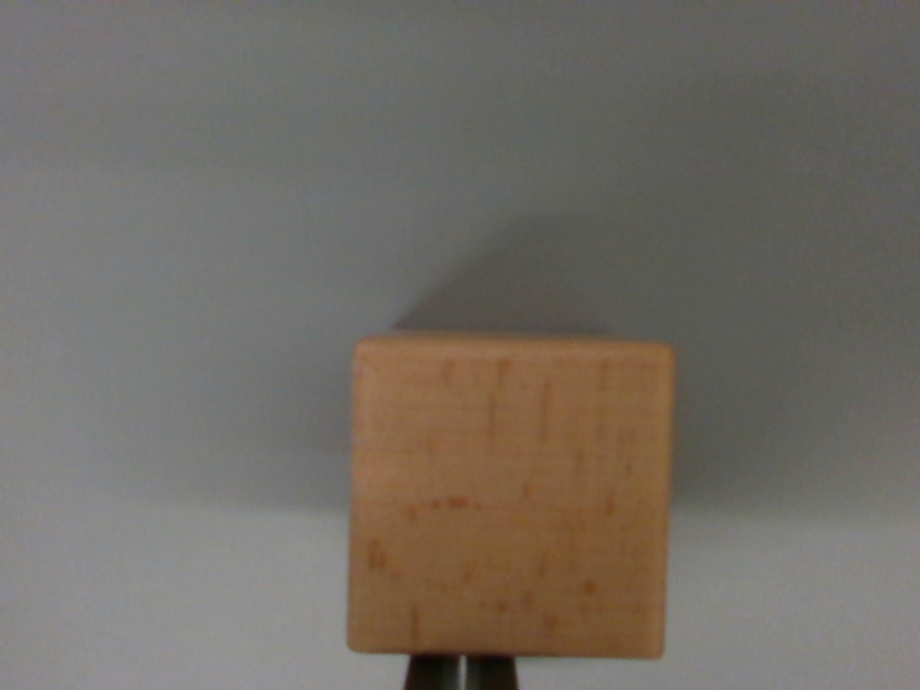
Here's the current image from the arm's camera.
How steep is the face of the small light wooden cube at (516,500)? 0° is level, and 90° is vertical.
3°

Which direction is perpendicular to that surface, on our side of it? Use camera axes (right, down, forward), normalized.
[-0.05, 0.03, -1.00]

